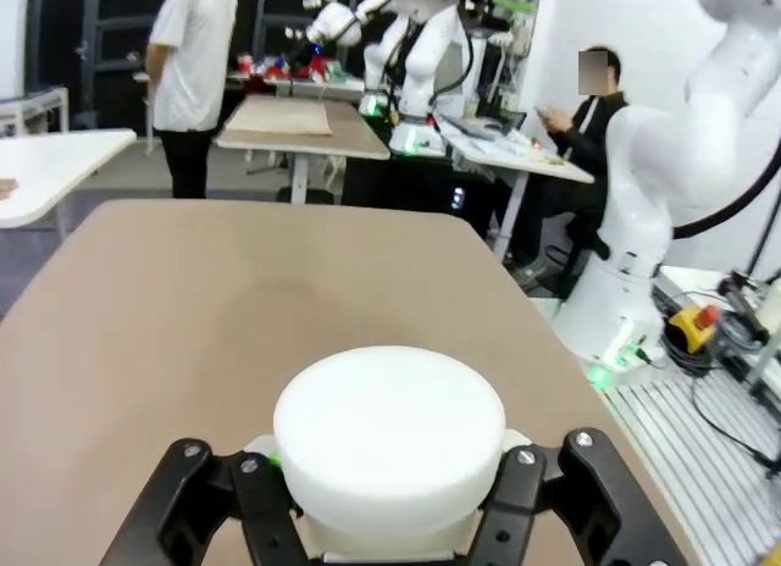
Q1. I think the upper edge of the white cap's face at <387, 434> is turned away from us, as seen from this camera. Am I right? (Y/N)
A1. Y

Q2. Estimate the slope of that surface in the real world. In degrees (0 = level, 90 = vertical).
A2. 9 degrees

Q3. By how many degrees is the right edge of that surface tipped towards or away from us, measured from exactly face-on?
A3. Towards us by 1 degree

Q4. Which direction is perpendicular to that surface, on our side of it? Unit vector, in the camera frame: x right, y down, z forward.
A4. [-0.01, -0.85, -0.53]

